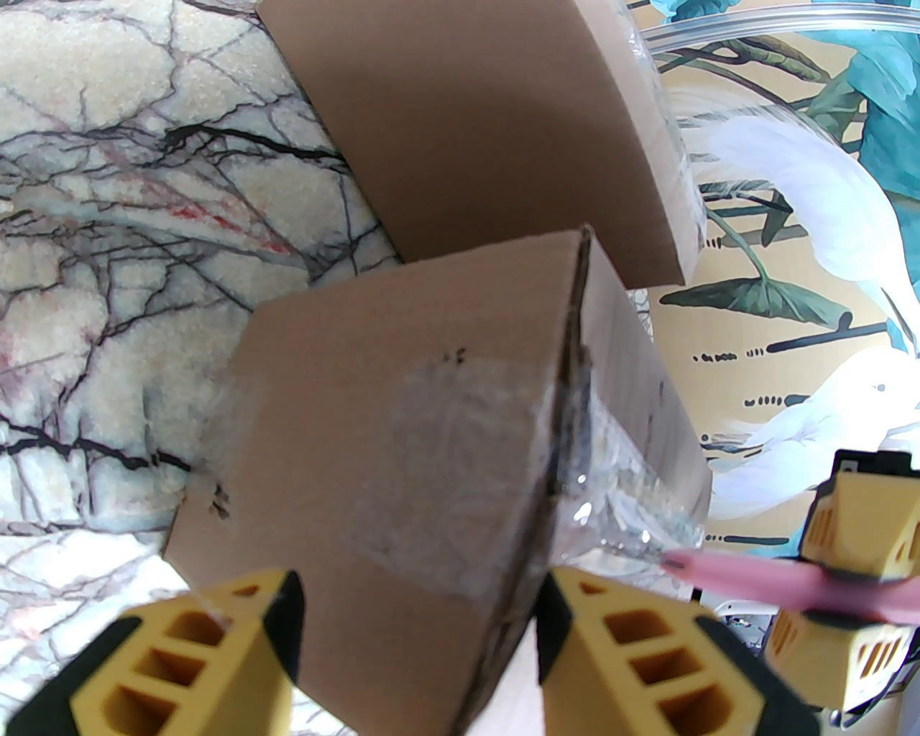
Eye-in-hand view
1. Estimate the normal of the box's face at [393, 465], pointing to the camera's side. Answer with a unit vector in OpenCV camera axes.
x=-0.57, y=-0.40, z=-0.72
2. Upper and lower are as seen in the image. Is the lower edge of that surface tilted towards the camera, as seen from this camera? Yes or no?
Yes
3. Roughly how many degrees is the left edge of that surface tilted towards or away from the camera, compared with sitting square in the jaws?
42 deg away from the camera
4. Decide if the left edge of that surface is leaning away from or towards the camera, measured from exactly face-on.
Away from the camera
